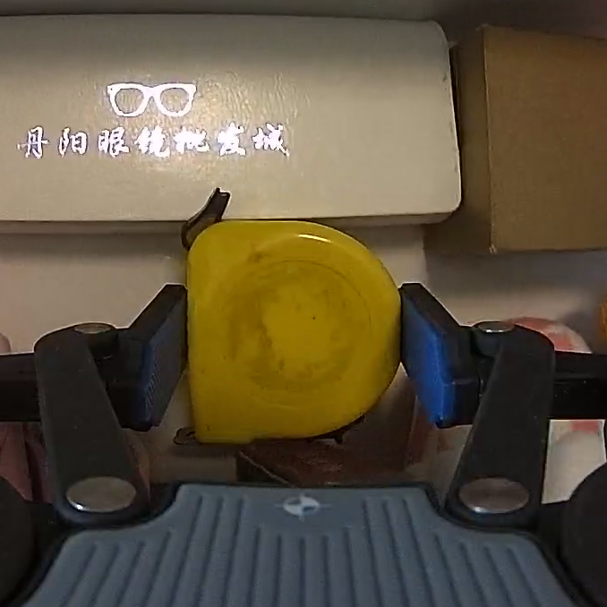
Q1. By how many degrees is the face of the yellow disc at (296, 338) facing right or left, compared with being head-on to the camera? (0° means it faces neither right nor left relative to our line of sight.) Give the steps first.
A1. Normal (right, down, forward): (0.08, 0.06, -1.00)
Result: right by 4°

